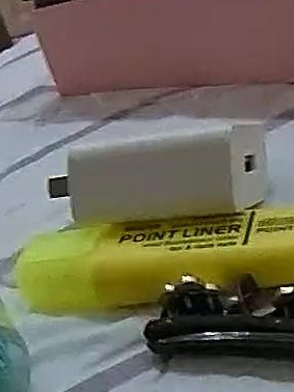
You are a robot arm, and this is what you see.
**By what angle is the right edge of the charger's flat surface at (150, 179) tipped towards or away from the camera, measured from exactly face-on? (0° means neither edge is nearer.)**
23 degrees towards the camera.

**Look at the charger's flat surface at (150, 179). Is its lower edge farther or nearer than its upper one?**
Farther.

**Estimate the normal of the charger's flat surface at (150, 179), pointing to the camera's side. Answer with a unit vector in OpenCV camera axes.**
x=-0.39, y=0.17, z=-0.90

